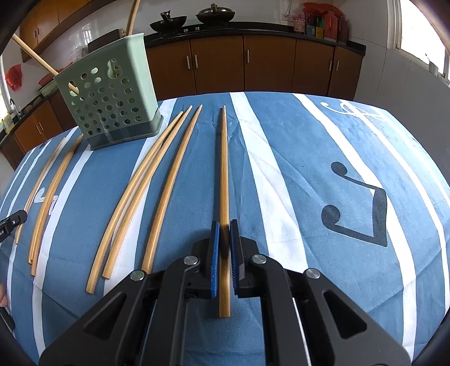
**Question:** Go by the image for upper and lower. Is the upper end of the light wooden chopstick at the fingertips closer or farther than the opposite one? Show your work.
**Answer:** Ends: upper (224, 105); lower (224, 317)
Axis, lower to upper (right, down, forward): [0.00, -0.76, 0.65]
Result: Farther.

